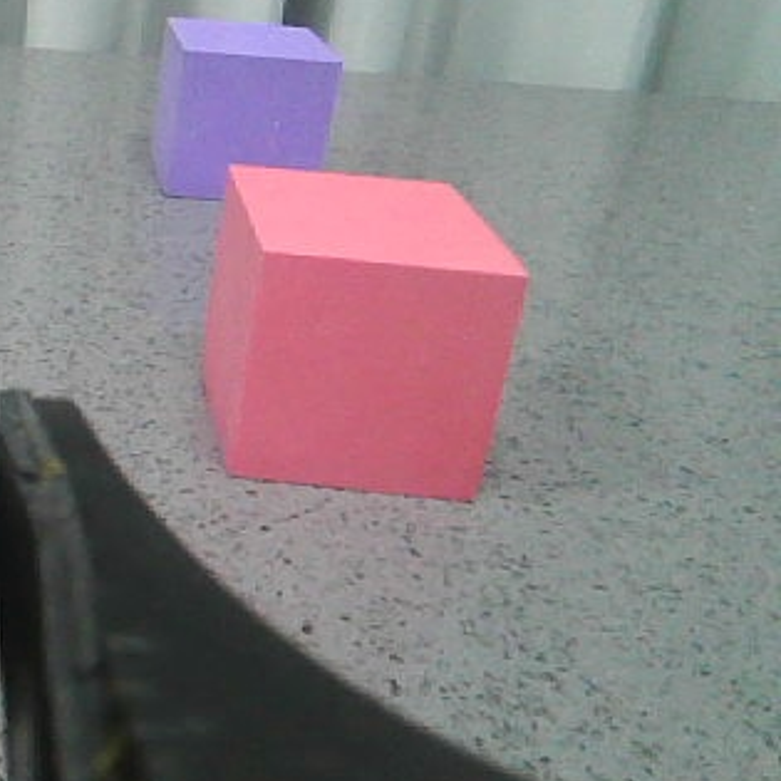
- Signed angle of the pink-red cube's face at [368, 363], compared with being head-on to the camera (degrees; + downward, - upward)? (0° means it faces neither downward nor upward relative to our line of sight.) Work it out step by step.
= Normal (right, down, forward): (0.19, 0.49, -0.85)
Result: 28
